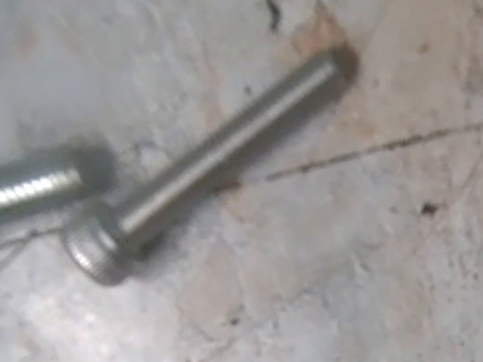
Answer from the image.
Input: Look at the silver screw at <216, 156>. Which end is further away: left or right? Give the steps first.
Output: Ends: right <351, 50>; left <78, 265>
Axis, left to right (right, down, forward): (0.78, -0.58, -0.21)
Result: Left.
